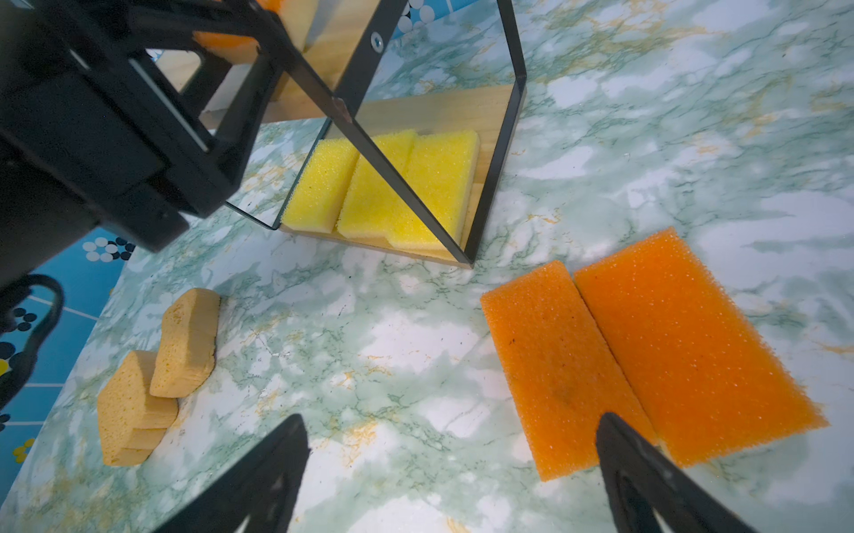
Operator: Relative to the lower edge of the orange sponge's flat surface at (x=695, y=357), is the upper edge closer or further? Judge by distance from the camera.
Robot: Further.
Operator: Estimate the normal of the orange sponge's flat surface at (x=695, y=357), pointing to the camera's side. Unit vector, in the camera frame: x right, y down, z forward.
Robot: (-0.46, -0.38, -0.80)
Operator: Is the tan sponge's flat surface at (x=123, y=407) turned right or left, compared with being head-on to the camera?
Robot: Left.
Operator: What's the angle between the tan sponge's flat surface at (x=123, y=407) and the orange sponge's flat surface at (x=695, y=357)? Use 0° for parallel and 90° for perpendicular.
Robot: 3°.
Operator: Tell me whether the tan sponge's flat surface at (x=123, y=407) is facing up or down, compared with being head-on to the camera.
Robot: Up.
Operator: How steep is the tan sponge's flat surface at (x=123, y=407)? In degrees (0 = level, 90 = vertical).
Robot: 3°.
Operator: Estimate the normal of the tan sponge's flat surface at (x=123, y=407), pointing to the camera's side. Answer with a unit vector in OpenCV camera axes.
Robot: (-0.45, -0.34, -0.83)
